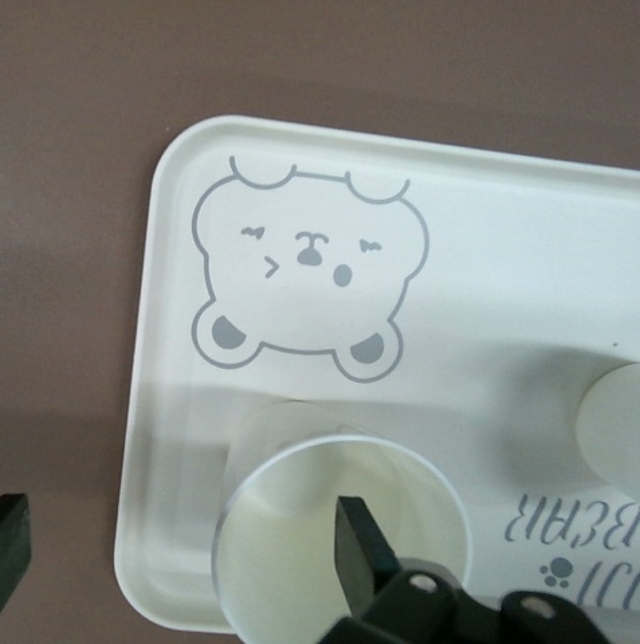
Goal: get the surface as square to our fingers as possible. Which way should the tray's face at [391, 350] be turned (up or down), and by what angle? 0 deg.
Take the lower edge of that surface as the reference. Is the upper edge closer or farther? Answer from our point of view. Closer.
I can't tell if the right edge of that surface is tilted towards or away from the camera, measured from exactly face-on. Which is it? Away.
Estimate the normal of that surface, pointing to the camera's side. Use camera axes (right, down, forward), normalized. x=0.24, y=0.08, z=-0.97
